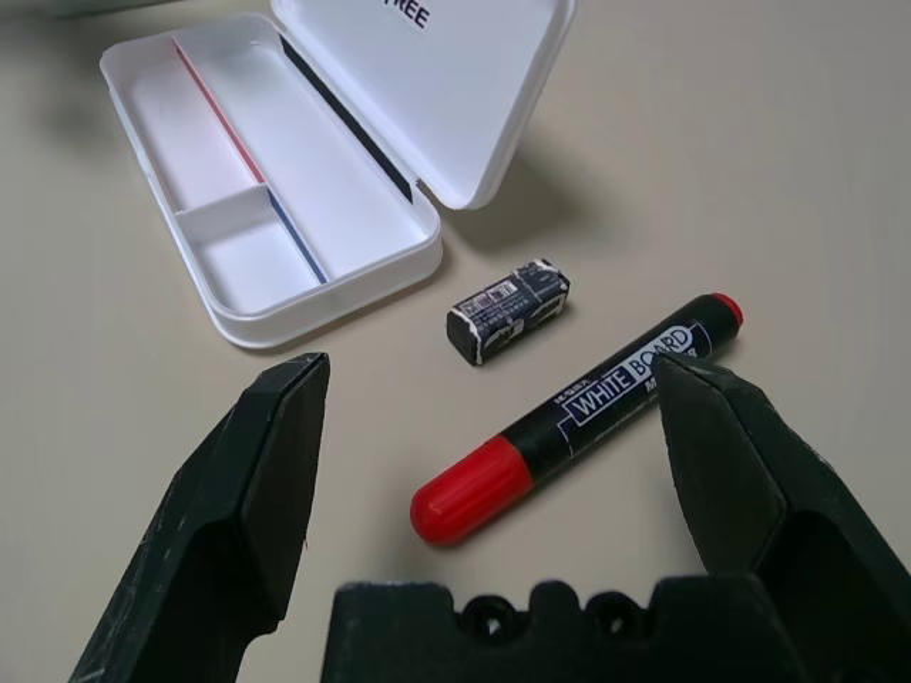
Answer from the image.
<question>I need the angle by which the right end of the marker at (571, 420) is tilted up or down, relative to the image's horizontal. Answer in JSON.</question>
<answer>{"direction": "up", "degrees": 38}</answer>
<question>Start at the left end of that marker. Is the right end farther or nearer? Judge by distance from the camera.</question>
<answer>farther</answer>
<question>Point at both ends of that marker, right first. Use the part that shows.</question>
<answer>(730, 297) and (419, 536)</answer>
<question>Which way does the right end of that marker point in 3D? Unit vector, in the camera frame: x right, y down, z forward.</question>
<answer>(0.79, -0.50, 0.36)</answer>
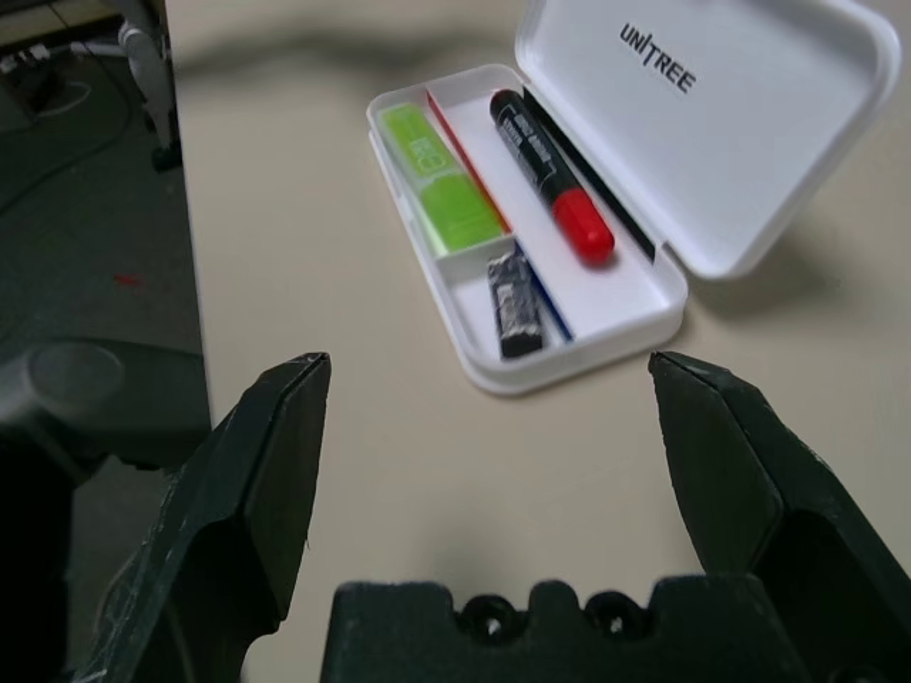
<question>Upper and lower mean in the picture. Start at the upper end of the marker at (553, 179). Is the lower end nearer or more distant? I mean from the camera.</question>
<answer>nearer</answer>
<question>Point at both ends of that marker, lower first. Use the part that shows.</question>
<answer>(606, 262) and (497, 93)</answer>
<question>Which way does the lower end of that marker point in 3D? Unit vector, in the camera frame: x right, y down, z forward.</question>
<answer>(0.28, 0.76, -0.58)</answer>
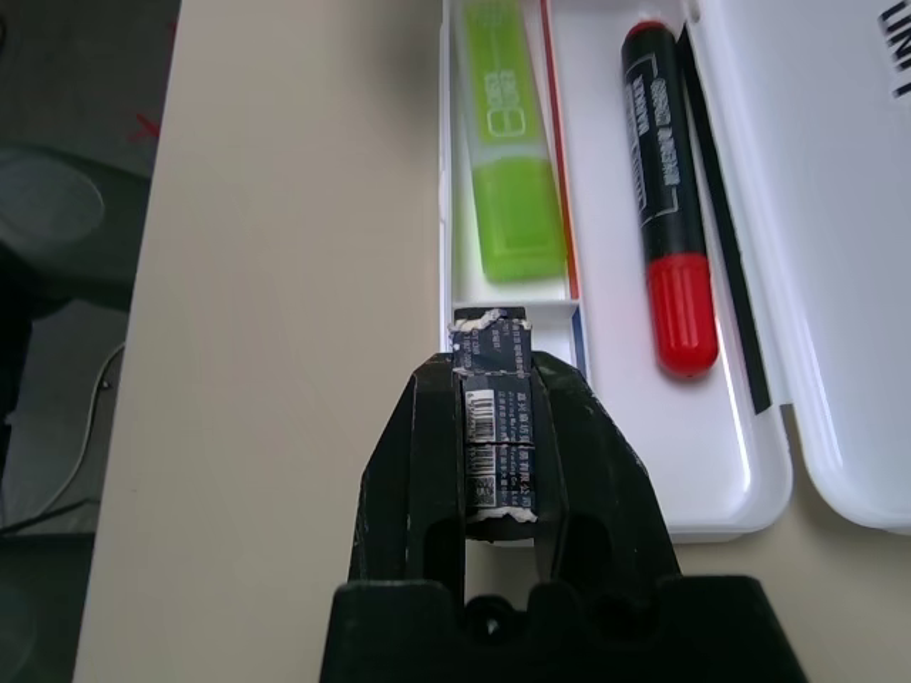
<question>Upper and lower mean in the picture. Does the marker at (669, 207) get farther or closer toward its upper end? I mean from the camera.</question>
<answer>farther</answer>
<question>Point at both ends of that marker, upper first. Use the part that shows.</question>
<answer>(644, 21) and (690, 376)</answer>
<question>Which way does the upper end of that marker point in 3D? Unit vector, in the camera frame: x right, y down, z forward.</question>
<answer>(0.02, -0.94, 0.33)</answer>
